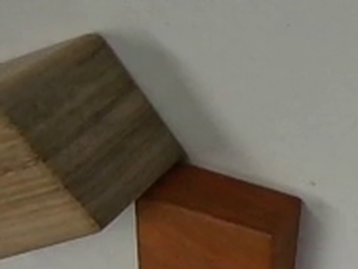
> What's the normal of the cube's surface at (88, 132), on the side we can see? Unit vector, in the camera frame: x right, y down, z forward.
[0.70, -0.24, -0.67]
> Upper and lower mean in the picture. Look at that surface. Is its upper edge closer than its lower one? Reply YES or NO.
NO
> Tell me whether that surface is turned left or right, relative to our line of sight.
right
